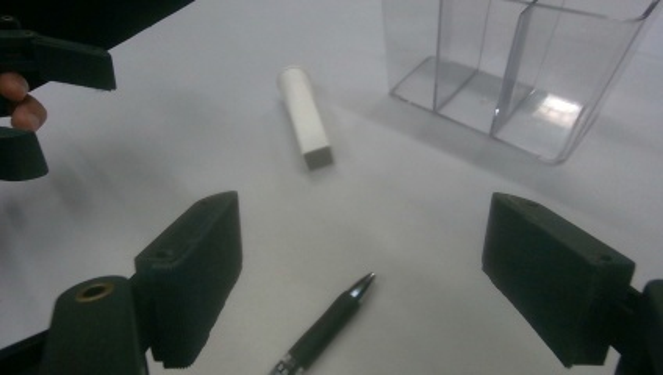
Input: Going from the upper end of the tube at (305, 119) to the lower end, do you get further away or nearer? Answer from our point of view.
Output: Nearer.
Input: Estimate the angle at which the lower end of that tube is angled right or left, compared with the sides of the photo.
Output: Right by 18°.
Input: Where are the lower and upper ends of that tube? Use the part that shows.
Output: (321, 167) and (288, 67)
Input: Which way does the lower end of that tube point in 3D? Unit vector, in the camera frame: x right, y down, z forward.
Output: [0.26, 0.77, -0.58]
